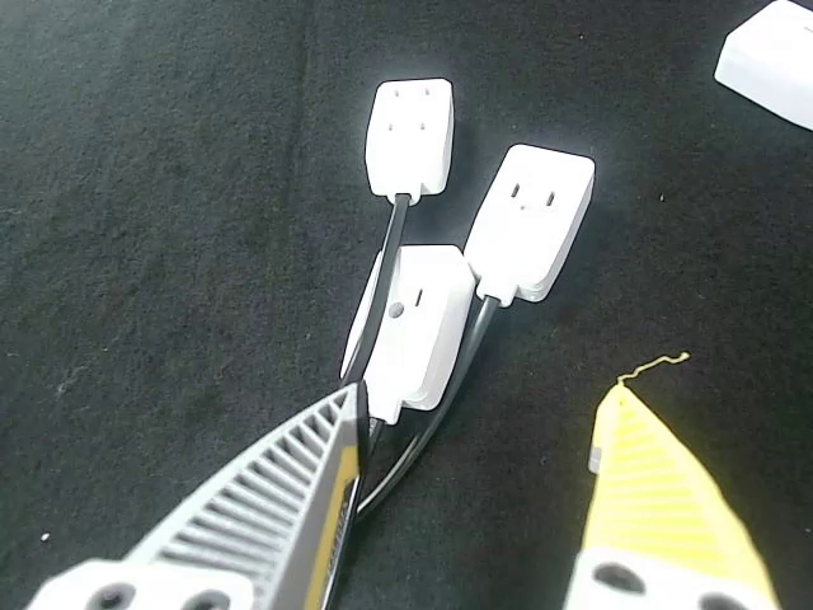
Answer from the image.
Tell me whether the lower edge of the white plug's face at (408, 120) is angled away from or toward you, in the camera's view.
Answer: Toward me
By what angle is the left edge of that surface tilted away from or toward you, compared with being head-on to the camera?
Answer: Away from me by 11 degrees
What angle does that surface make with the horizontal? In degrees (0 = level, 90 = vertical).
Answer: 5 degrees
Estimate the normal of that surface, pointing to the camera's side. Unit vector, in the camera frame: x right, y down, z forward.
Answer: (-0.12, -0.52, -0.85)
